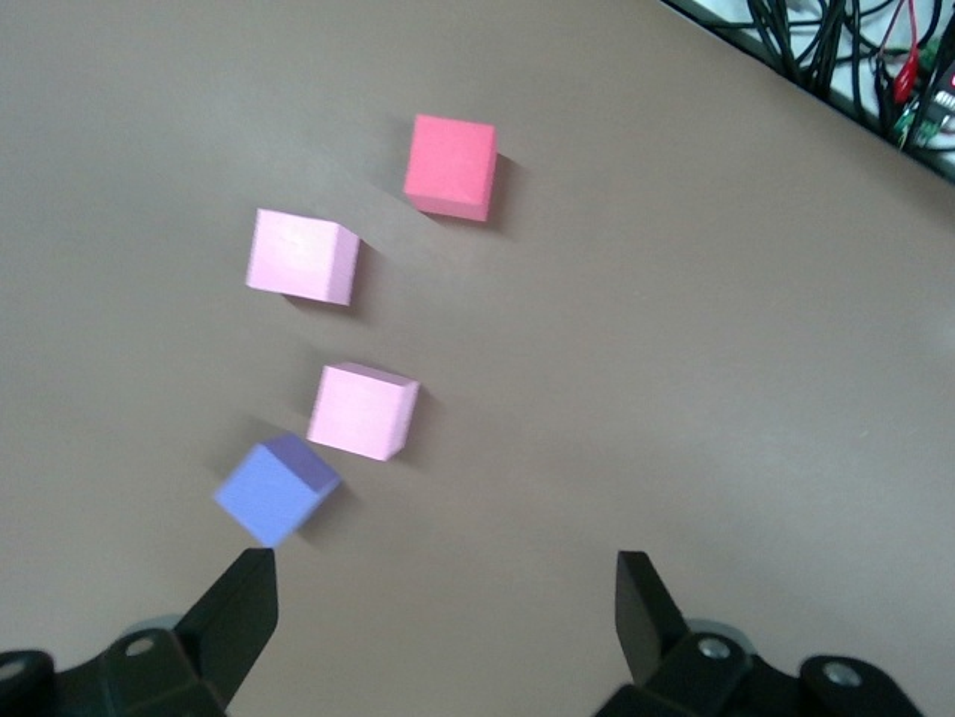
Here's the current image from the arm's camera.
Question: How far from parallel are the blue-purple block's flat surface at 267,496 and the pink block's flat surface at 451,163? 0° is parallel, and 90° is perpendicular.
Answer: 2 degrees.

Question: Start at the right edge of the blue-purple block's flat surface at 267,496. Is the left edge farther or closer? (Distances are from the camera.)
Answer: Farther.

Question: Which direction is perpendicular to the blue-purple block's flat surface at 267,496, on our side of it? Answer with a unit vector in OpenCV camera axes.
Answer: x=-0.09, y=0.03, z=-1.00

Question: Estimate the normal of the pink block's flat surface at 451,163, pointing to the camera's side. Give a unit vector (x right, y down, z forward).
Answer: x=-0.11, y=0.04, z=-0.99

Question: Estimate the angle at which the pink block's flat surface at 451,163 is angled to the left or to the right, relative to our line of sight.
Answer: 9 degrees left.

